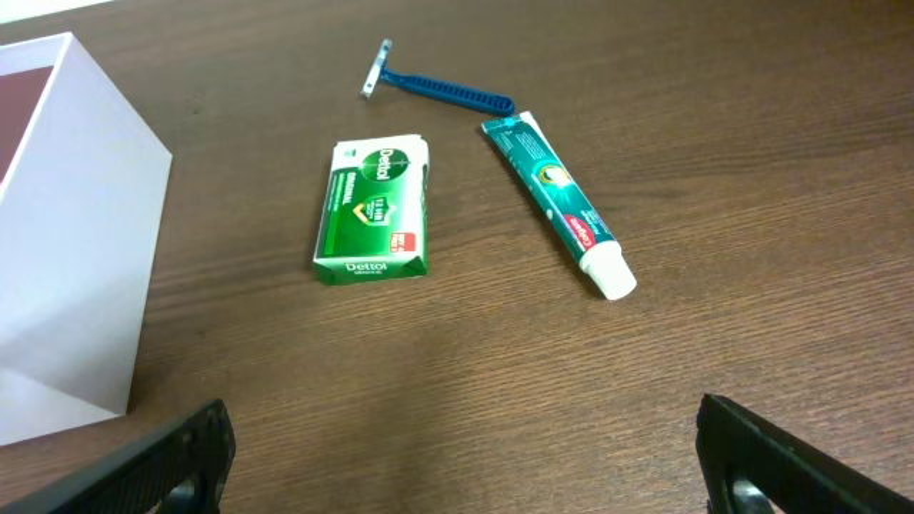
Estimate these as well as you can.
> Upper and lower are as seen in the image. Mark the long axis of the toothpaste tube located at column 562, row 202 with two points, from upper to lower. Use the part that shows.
column 500, row 111 and column 626, row 294
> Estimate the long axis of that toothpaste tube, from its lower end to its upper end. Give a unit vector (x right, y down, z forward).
(-0.32, -0.74, 0.60)
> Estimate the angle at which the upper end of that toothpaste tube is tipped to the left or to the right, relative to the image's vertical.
35° left
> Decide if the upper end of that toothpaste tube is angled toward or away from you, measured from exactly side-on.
away
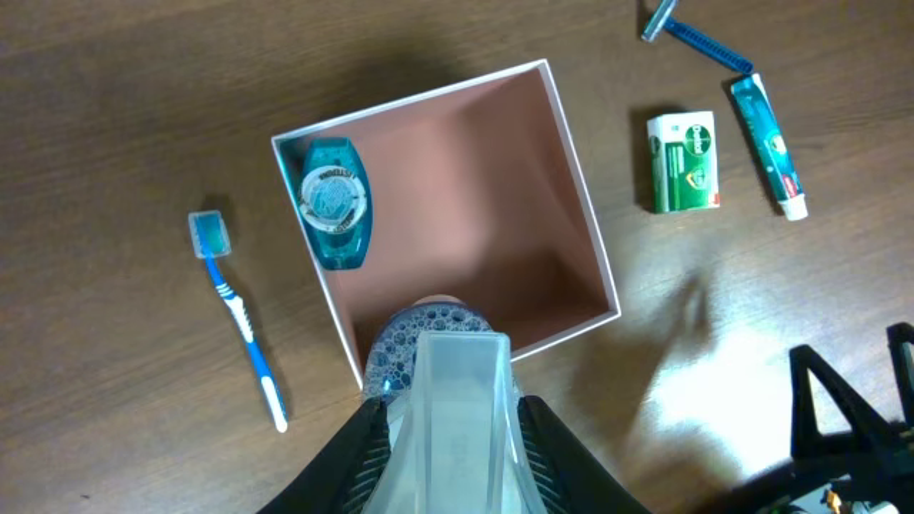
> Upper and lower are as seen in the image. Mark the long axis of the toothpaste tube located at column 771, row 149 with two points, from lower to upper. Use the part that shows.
column 798, row 219 and column 744, row 79
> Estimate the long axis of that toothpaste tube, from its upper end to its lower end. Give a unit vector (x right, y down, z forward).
(0.40, 0.91, 0.06)
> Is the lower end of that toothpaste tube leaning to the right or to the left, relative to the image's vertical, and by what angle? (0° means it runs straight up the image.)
21° right
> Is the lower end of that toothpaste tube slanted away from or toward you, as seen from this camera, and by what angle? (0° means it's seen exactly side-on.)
6° away
